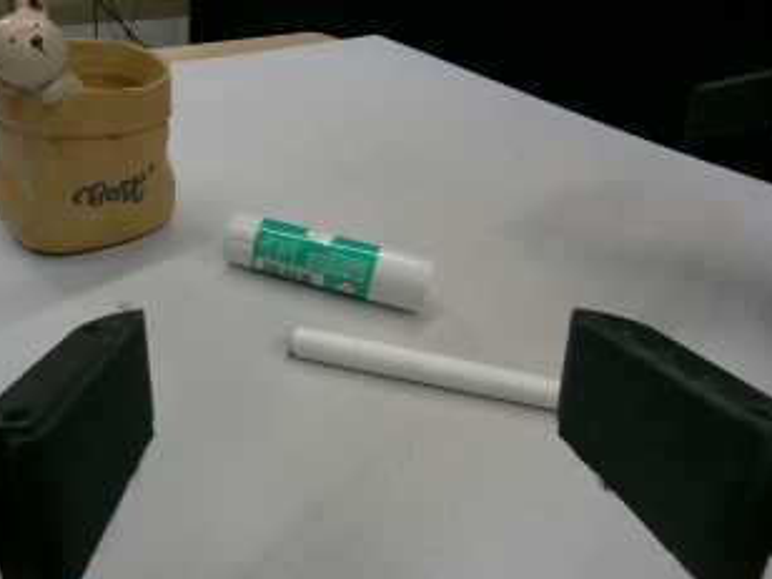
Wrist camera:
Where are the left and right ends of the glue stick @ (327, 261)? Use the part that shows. (226, 235) and (429, 287)
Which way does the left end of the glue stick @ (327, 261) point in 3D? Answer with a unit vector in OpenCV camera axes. x=-0.97, y=-0.26, z=-0.01
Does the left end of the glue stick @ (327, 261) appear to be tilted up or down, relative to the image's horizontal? up
